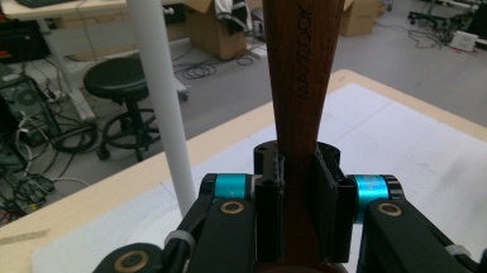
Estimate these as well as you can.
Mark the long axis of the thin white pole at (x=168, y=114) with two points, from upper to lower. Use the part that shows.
(x=143, y=0) and (x=190, y=213)
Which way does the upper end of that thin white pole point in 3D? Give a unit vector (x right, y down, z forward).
(-0.04, -0.85, -0.52)
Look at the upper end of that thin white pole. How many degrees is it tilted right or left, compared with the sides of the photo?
Left by 12 degrees
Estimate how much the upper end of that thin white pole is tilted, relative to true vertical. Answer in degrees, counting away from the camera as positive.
7
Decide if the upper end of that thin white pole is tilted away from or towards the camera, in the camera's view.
Towards
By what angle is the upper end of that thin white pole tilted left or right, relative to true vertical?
Left by 1 degree
